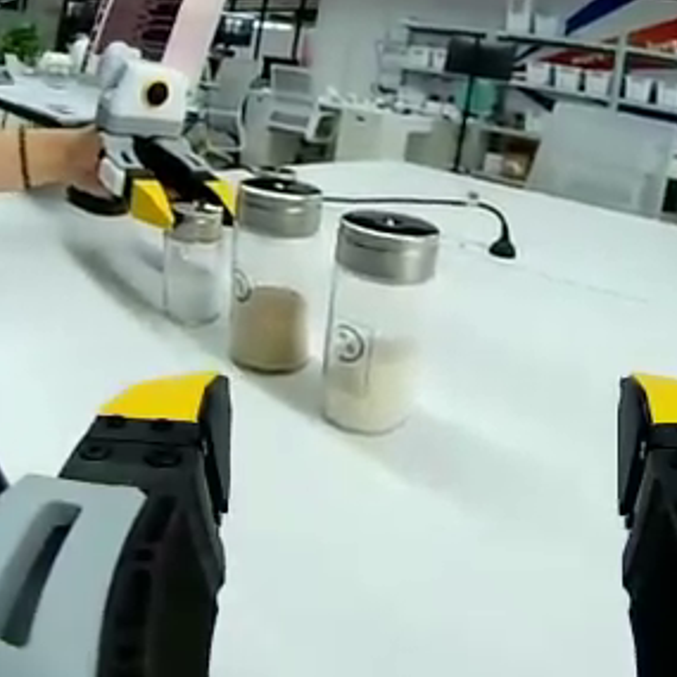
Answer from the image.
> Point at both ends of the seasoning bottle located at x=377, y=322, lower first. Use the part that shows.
x=360, y=431 and x=395, y=213
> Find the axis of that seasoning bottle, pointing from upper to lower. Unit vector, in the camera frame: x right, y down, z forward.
[-0.13, 0.88, 0.46]
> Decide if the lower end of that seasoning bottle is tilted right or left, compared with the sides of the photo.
left
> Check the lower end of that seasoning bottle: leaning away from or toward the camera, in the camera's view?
away from the camera
